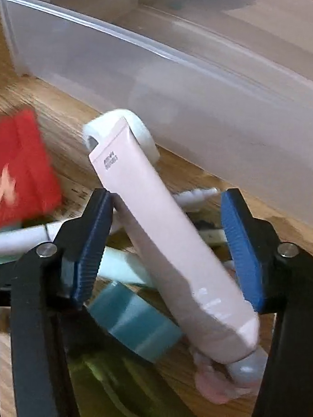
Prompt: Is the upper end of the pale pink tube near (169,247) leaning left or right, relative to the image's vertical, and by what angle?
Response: 32° left

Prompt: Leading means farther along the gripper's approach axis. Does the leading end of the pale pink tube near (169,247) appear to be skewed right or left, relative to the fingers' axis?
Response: left

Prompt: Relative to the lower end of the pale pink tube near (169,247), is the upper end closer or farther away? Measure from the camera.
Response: farther away

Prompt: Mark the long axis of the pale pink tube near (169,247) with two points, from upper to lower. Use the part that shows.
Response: (101,129) and (244,358)

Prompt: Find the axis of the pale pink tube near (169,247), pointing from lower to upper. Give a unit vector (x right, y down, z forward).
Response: x=-0.49, y=-0.82, z=0.31

